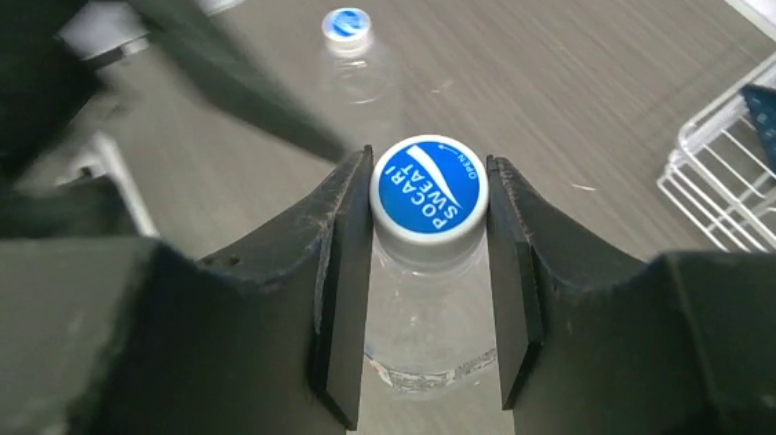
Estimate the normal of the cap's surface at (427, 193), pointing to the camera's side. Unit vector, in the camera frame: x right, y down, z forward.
[-0.03, -0.37, -0.93]
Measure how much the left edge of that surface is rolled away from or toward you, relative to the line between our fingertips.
toward me by 3°
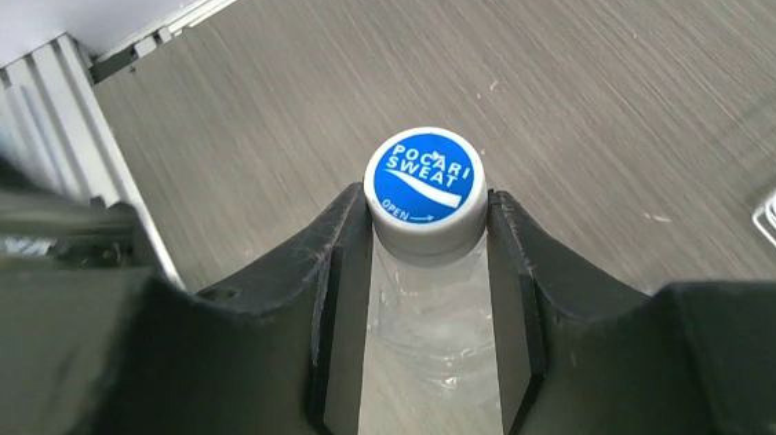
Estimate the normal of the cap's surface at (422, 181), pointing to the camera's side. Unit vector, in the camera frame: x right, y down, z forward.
[-0.15, -0.36, -0.92]
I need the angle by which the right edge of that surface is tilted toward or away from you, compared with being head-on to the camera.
toward me by 6°
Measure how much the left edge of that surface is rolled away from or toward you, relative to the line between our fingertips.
away from me by 4°
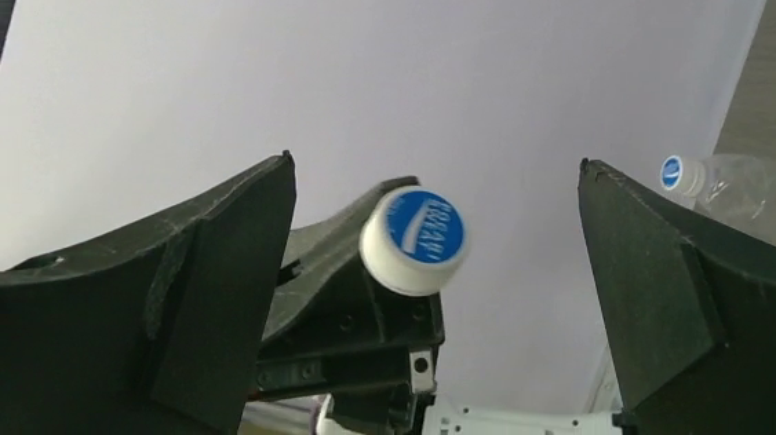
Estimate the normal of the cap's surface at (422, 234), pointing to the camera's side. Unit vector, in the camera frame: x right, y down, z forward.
[0.17, -0.54, -0.83]
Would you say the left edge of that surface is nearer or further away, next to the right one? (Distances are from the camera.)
nearer
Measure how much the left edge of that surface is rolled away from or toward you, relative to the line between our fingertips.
toward me by 14°
